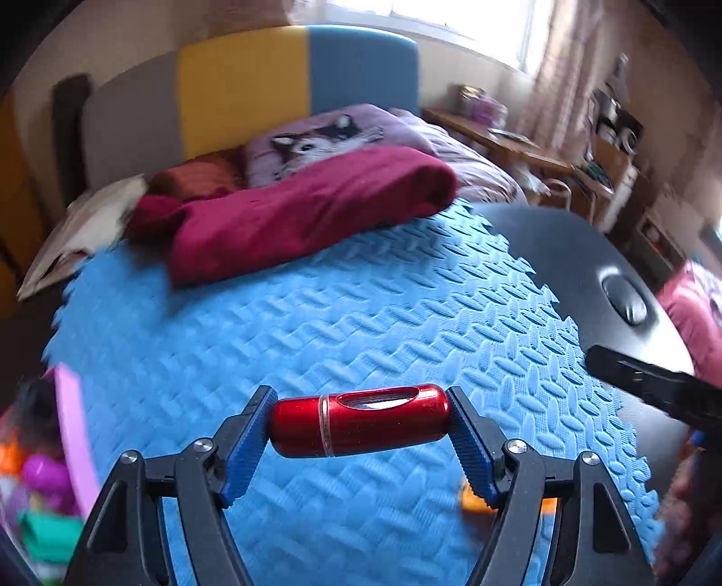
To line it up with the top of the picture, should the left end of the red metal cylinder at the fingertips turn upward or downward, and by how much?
turn it up by 8°
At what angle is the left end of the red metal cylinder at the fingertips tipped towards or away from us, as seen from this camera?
towards by 3°
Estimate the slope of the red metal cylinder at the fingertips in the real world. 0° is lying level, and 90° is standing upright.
5°
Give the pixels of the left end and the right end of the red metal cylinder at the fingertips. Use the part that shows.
(x=269, y=432) and (x=449, y=407)
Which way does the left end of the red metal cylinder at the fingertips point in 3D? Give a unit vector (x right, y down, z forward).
(-0.99, 0.11, -0.11)
